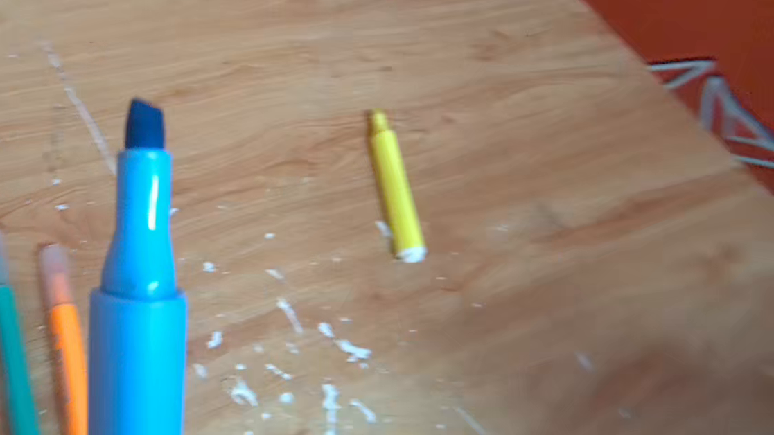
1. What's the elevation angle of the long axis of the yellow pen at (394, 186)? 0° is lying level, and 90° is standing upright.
0 degrees
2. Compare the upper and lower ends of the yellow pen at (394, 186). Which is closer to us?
lower
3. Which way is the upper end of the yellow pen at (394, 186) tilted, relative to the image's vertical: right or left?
left
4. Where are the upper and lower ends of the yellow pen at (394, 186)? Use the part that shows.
(375, 110) and (413, 262)
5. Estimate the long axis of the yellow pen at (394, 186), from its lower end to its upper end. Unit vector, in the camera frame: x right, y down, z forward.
(-0.21, -0.86, 0.47)
